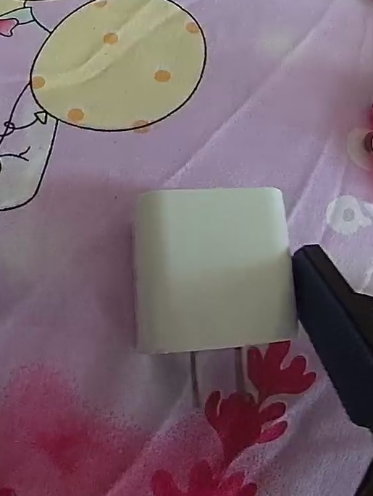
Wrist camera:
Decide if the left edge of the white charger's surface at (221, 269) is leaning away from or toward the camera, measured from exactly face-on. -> Toward
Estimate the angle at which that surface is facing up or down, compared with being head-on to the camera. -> Up by 7 degrees
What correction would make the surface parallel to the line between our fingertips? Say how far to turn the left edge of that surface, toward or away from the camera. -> Turn it away from the camera by 1 degree
